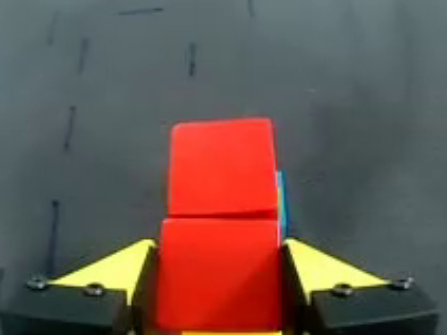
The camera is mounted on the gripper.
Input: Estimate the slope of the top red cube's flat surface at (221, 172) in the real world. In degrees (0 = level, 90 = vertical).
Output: 1 deg
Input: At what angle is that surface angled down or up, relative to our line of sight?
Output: up by 27 deg
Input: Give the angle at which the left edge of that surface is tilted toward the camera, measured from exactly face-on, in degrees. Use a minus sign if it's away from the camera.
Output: -6
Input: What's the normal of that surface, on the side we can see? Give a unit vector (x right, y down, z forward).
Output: [-0.09, -0.46, -0.88]
